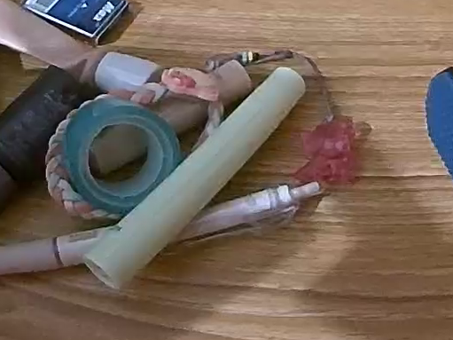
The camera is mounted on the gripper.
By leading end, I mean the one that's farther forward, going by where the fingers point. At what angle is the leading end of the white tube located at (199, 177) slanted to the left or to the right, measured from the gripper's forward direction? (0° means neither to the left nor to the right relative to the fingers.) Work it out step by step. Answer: Ends: upper (297, 72); lower (96, 275)
Axis, lower to upper (right, down, forward): [0.58, -0.65, 0.49]
Fingers: [-0.06, -0.65, 0.75]
Result: right by 39 deg
